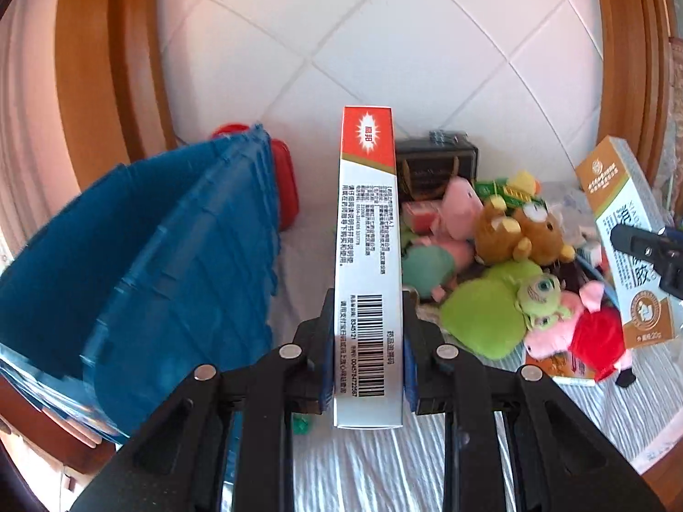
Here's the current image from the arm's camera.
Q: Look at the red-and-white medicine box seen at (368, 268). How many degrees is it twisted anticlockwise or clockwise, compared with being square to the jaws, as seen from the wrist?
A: Anticlockwise by 1 degree.
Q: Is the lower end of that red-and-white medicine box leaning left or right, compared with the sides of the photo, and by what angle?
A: Right by 1 degree.
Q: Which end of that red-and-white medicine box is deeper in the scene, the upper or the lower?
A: Upper.
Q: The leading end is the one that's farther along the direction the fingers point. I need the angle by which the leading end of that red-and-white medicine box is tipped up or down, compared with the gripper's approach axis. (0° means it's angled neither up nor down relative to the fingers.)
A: Up by 51 degrees.
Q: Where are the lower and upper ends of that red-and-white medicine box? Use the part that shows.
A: (370, 429) and (366, 105)
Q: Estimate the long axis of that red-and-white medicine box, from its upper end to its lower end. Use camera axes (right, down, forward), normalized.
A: (-0.02, 0.95, -0.30)
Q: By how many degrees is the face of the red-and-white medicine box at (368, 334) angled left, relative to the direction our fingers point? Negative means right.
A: 1
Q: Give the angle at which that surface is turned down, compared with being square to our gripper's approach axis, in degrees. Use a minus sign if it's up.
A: -40
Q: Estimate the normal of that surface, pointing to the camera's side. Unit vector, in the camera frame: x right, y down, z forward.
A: (-0.08, -0.33, -0.94)
